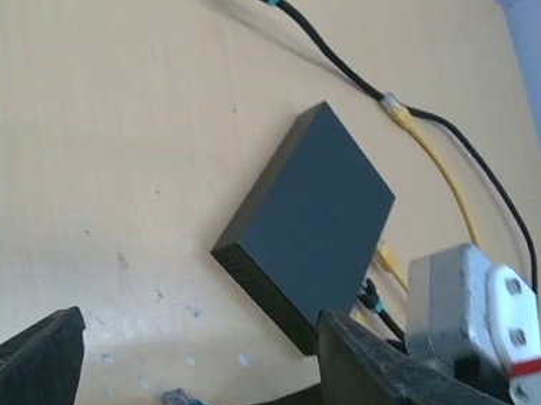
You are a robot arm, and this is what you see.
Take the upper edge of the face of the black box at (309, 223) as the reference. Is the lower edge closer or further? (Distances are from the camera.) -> closer
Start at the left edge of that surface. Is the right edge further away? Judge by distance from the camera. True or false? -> true
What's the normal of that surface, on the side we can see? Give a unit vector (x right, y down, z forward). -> [0.70, -0.30, -0.65]
